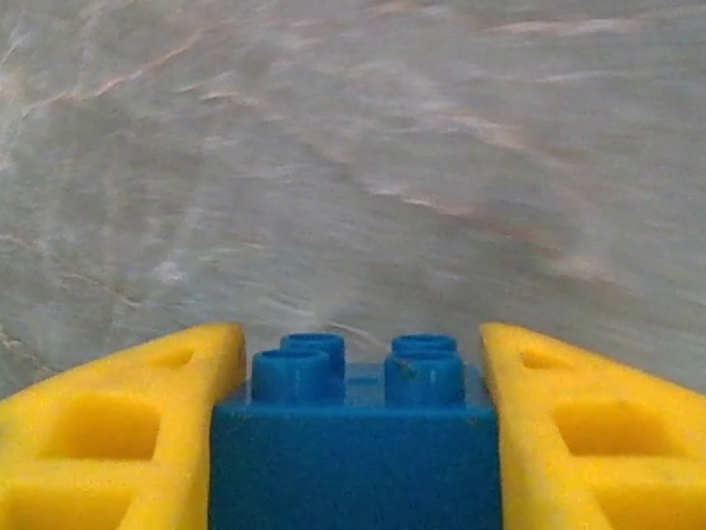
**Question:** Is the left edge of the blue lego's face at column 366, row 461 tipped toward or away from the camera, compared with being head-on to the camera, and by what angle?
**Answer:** Toward the camera by 2 deg

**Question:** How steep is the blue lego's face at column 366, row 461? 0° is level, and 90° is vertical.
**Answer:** 12 deg

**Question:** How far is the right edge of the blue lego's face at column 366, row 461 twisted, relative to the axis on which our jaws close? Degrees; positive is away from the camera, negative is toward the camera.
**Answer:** 1

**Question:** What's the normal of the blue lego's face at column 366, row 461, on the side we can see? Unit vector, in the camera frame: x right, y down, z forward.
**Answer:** [0.01, 0.02, -1.00]

